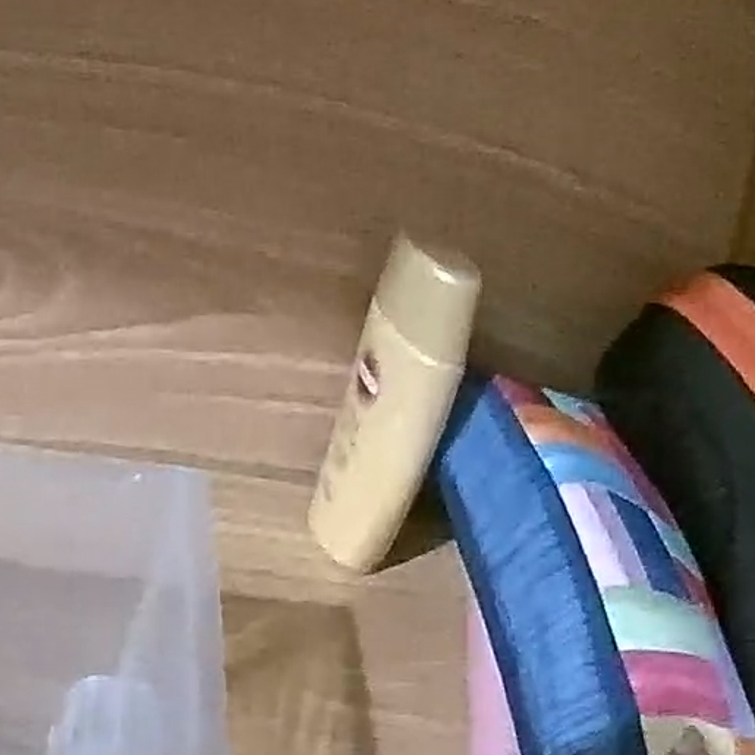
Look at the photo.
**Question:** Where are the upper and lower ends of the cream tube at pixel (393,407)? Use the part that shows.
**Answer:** (434,243) and (338,568)

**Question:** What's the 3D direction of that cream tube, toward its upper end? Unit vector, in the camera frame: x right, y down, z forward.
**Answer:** (0.28, -0.86, -0.42)

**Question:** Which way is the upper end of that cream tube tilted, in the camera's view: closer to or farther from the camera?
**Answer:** Closer to the camera.

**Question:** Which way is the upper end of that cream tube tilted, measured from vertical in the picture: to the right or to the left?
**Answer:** To the right.

